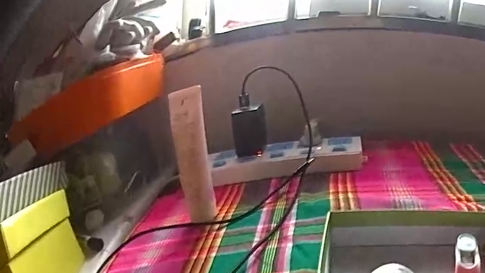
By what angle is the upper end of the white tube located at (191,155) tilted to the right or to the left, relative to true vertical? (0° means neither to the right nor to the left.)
3° right
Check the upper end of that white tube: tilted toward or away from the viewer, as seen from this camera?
toward
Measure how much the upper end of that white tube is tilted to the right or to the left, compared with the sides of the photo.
9° left
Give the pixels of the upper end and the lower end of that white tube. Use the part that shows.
(184,88) and (205,222)
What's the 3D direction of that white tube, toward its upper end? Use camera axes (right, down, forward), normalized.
[-0.15, -0.98, -0.16]
